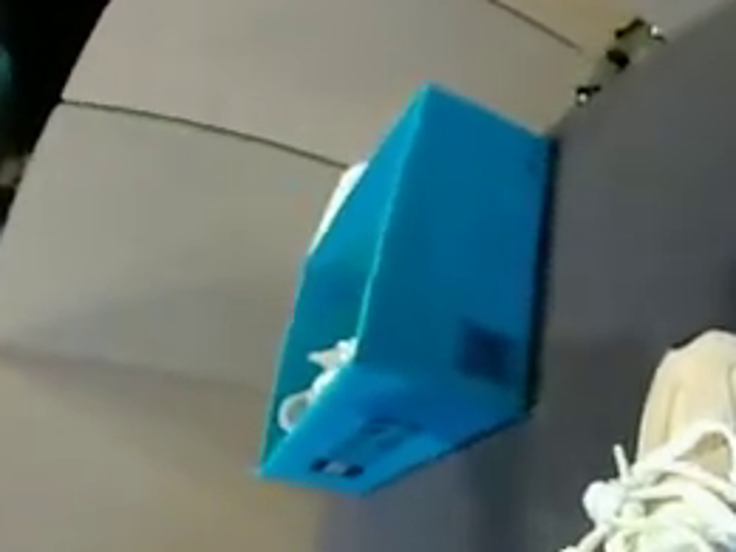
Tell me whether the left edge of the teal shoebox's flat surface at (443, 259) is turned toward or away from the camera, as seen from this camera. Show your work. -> Normal (right, down, forward): [0.36, -0.45, -0.81]
Result: toward
